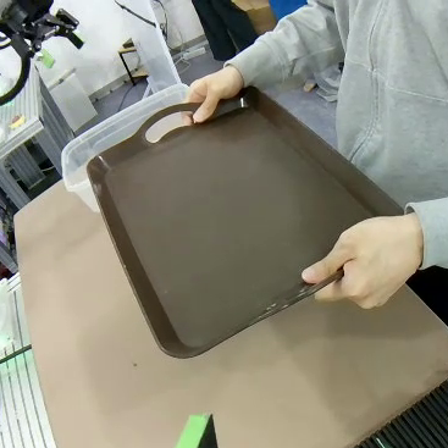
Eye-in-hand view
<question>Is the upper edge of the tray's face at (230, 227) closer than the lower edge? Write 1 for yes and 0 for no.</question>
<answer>0</answer>
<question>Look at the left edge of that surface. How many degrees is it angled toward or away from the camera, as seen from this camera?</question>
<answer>Away by 14°.</answer>
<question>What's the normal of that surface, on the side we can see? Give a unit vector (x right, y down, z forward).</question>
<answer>[-0.19, -0.67, -0.71]</answer>
